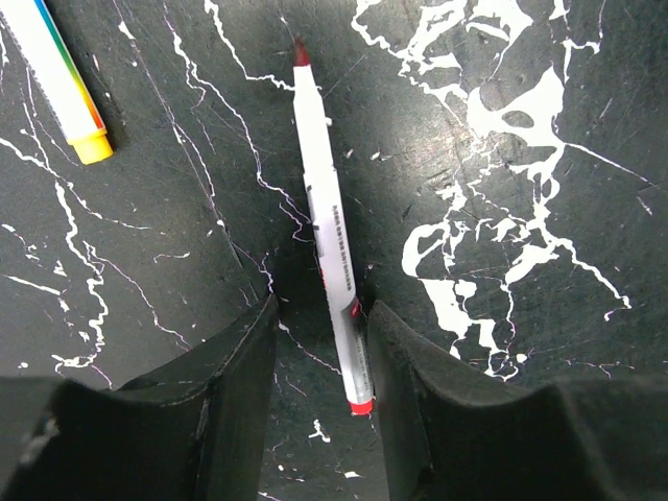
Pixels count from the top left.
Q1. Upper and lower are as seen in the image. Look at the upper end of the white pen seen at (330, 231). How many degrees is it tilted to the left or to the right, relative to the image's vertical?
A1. To the left by 10°.

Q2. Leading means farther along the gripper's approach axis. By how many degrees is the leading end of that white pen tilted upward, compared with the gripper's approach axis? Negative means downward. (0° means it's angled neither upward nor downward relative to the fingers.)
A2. 67

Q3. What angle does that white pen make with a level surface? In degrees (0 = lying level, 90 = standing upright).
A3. 1°.

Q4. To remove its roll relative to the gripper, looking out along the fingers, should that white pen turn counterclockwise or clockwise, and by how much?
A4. Turn it clockwise by 10°.

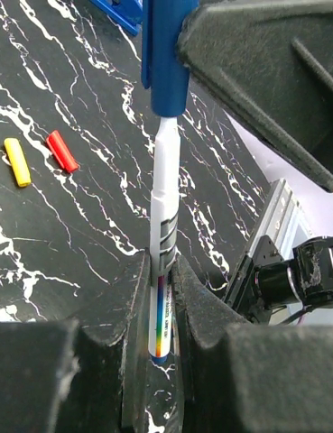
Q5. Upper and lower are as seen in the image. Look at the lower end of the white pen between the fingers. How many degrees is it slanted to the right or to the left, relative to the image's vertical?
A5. To the left by 3°.

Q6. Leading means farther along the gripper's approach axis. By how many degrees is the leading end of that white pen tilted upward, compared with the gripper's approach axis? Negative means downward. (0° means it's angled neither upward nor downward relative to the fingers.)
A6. 71

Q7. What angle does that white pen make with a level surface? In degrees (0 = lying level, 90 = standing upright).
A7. 39°.

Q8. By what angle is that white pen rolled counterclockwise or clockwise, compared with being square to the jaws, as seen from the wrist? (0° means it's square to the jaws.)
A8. Clockwise by 3°.

